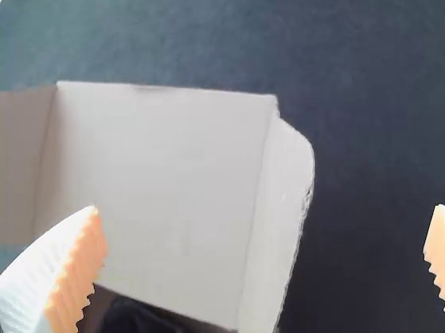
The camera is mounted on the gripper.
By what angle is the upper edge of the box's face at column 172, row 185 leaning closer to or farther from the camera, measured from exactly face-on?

5° farther from the camera

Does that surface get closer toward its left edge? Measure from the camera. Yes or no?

No

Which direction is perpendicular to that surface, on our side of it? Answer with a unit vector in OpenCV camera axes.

[-0.36, -0.12, -0.93]

